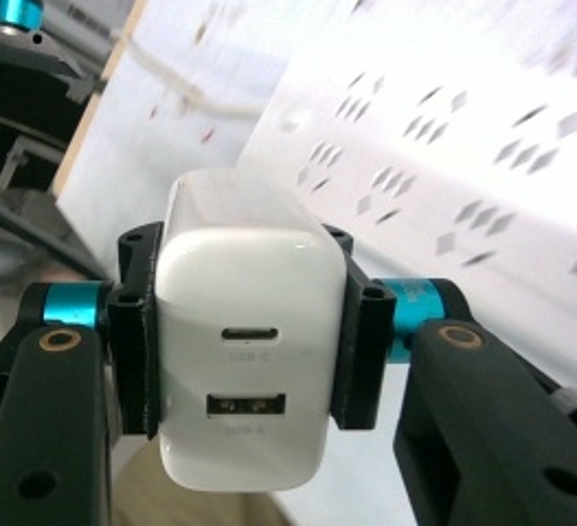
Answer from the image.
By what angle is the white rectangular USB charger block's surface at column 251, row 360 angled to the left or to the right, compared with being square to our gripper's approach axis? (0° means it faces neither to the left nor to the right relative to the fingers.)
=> Left by 2 degrees.
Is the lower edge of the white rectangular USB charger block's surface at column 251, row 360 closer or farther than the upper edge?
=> Farther.
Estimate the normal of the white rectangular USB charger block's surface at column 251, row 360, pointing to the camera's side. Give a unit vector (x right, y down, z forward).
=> (0.18, 0.30, -0.94)
